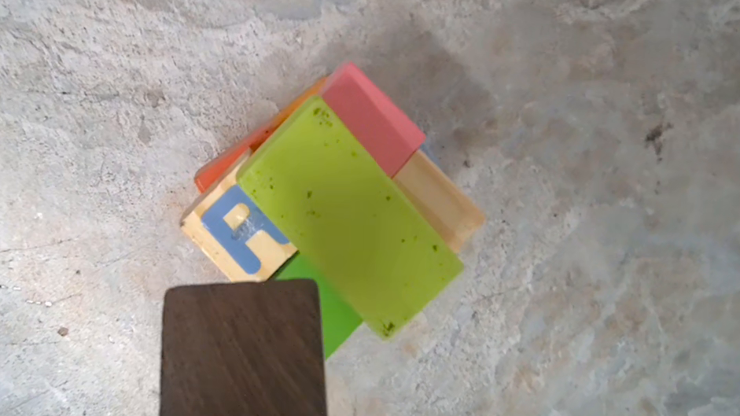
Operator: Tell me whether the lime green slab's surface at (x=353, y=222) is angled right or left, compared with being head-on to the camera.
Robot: Right.
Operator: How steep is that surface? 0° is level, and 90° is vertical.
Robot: 5°.
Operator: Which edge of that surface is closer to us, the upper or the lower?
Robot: The upper edge.
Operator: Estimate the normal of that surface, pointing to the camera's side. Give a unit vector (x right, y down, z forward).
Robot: [0.18, 0.20, -0.96]
